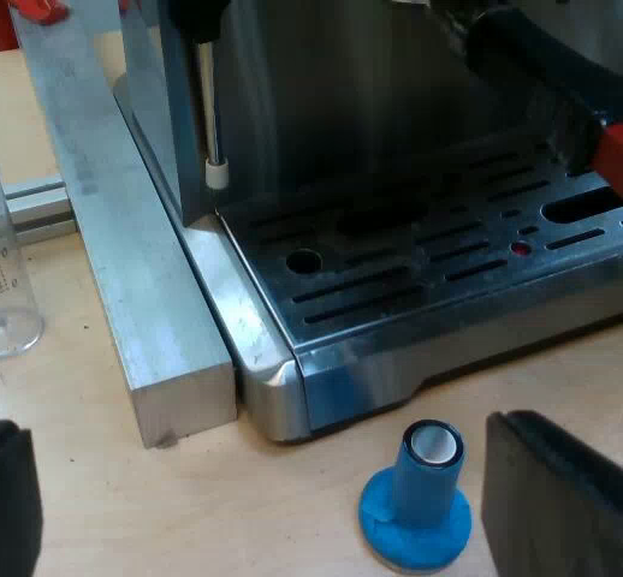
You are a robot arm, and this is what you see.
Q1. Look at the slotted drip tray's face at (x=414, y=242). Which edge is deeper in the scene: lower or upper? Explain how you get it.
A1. Normal (right, down, forward): [0.04, -0.69, -0.72]
Result: upper

